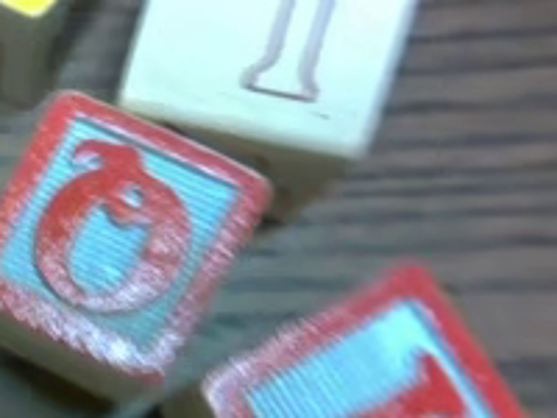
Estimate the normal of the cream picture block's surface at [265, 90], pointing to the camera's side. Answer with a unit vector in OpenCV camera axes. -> (0.26, -0.24, -0.93)
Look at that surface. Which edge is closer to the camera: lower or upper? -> the lower edge
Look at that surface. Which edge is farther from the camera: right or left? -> the right edge
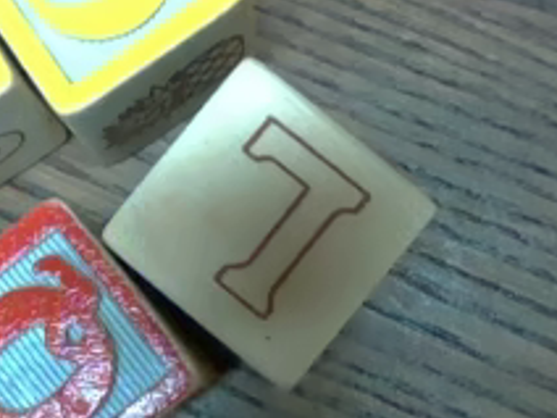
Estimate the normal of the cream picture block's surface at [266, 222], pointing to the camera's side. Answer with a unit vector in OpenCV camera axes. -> (0.01, -0.15, -0.99)
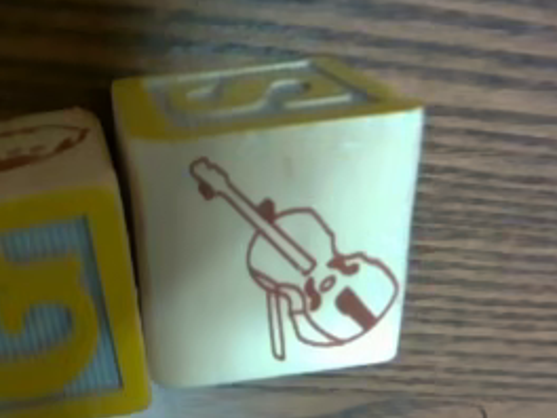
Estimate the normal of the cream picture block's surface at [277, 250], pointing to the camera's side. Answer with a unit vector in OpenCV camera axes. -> (0.30, 0.35, -0.89)
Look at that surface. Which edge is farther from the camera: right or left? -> the right edge
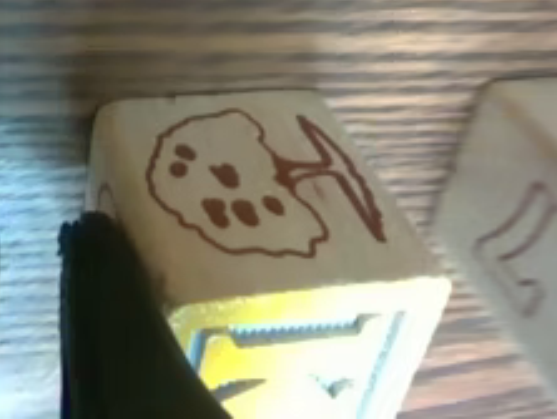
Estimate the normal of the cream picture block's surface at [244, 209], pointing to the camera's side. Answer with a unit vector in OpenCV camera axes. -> (0.27, -0.60, -0.76)
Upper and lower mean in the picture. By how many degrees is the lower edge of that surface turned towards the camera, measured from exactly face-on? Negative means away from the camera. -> 38
